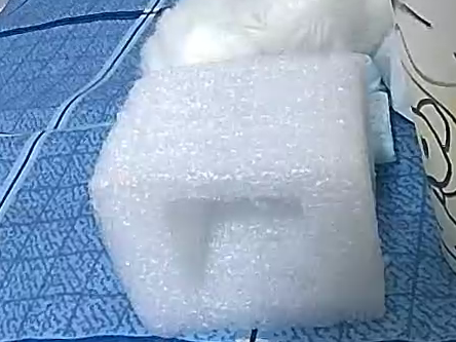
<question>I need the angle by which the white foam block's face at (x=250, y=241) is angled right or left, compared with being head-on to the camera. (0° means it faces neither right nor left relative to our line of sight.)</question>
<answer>5 degrees left</answer>
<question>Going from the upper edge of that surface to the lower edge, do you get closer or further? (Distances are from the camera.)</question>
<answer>Further</answer>
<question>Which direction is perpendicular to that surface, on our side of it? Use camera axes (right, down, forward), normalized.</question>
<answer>(-0.10, 0.55, -0.83)</answer>
